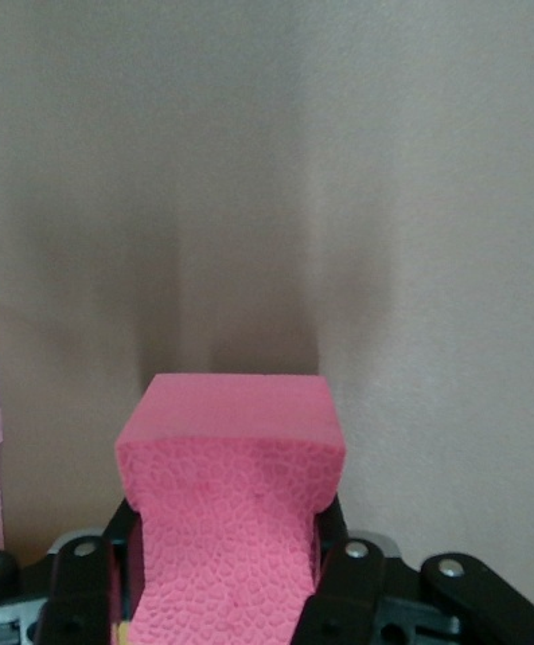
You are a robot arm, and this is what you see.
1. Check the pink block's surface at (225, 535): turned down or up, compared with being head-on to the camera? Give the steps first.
Normal (right, down, forward): (0.02, 0.21, -0.98)
Result: down
